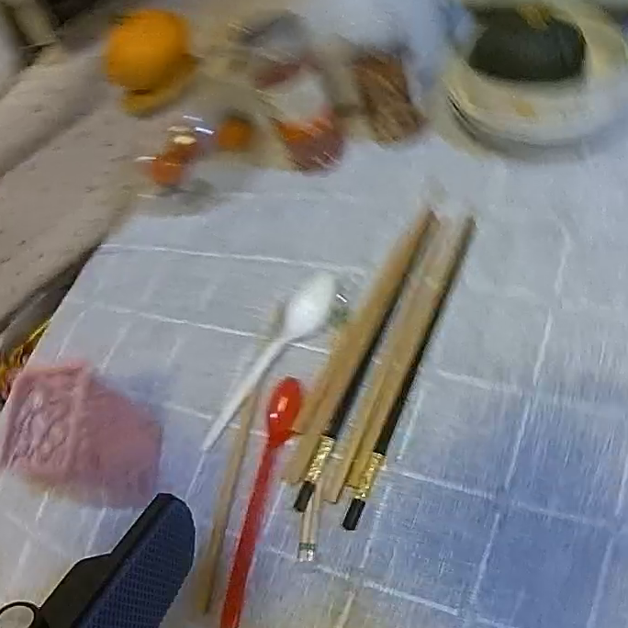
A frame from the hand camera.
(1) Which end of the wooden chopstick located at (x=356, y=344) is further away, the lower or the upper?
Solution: Upper
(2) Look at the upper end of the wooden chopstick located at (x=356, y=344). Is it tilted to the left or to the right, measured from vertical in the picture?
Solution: Right
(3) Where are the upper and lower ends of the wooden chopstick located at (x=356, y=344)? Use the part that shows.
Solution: (x=429, y=208) and (x=286, y=482)
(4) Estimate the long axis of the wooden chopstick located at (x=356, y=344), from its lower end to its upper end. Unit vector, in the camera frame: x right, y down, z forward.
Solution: [0.46, -0.80, 0.39]
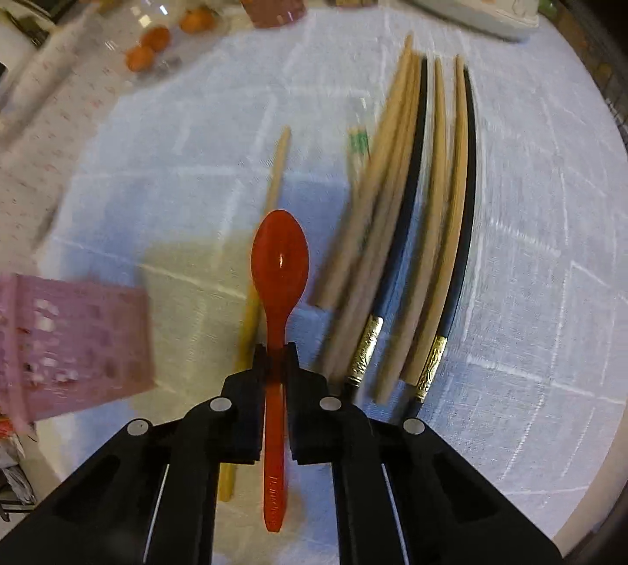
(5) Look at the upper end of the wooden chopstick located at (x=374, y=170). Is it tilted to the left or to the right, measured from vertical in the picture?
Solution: Right
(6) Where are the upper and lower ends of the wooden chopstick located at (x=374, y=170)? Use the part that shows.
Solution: (x=410, y=33) and (x=324, y=309)
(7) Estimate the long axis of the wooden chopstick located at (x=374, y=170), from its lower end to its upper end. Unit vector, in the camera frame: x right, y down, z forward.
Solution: [0.37, -0.93, 0.04]
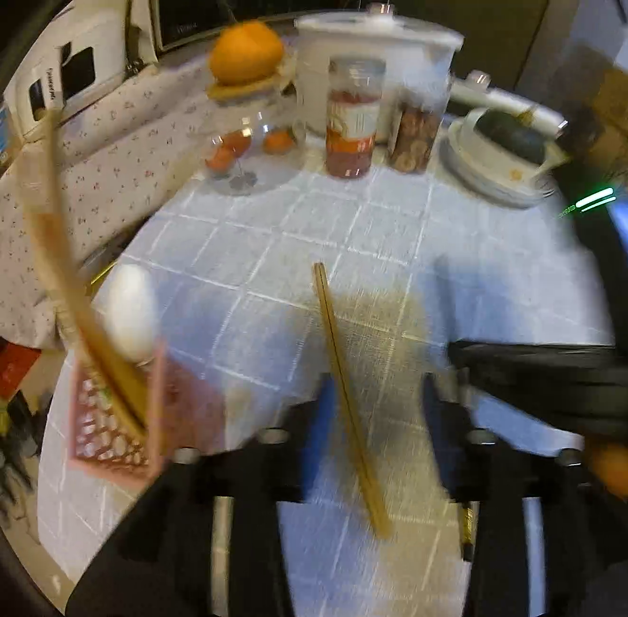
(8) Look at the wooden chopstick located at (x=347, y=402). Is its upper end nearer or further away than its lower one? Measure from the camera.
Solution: Further away
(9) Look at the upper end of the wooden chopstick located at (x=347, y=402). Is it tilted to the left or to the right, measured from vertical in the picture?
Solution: Left
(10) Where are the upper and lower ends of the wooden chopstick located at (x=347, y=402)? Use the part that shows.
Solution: (x=318, y=262) and (x=384, y=538)
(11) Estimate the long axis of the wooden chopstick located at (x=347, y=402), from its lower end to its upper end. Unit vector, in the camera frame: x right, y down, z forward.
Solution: [-0.15, -0.87, 0.47]
